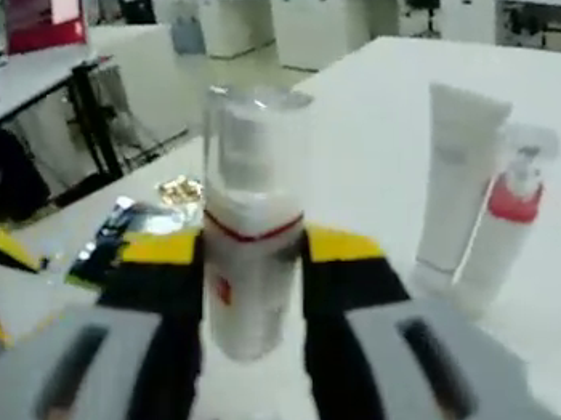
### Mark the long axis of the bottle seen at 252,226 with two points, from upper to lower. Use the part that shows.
260,88 and 244,361

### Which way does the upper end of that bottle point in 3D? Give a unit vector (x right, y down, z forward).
x=0.08, y=-0.85, z=-0.52

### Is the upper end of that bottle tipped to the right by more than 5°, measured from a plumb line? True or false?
True.

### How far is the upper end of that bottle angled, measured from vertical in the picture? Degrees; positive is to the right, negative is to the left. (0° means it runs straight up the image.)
3

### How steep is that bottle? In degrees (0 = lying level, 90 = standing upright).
75°.

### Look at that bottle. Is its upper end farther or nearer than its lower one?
Nearer.

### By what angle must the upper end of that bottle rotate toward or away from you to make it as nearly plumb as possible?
Turn it toward me by 7°.

